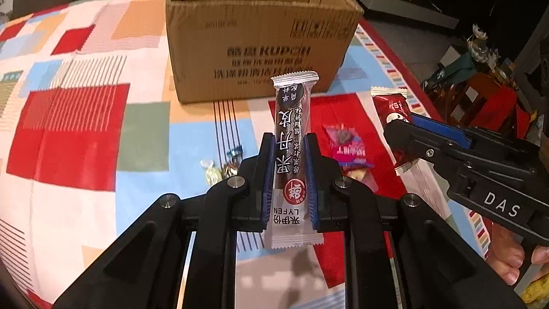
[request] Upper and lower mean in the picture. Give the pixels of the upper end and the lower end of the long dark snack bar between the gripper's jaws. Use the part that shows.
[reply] (x=293, y=70) and (x=287, y=248)
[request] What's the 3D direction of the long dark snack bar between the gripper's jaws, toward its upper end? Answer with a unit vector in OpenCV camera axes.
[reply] [0.07, -0.96, 0.28]
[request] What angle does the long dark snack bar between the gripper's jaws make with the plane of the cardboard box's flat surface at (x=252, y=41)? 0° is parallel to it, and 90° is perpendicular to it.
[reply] 70°
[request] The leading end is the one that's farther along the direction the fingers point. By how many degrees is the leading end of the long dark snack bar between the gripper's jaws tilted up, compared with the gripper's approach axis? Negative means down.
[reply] 40
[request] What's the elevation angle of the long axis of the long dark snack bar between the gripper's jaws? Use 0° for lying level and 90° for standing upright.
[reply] 10°
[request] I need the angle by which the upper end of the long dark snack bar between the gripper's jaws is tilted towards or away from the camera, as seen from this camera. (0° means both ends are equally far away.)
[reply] 18° away from the camera
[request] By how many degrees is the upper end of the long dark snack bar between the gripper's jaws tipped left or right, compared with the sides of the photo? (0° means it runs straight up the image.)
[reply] 2° right
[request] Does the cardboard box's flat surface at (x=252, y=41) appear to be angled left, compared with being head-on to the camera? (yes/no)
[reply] No
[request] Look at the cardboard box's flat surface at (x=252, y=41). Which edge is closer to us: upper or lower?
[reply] The upper edge
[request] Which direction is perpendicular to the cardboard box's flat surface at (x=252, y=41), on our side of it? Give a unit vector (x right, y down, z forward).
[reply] [0.26, 0.89, -0.39]
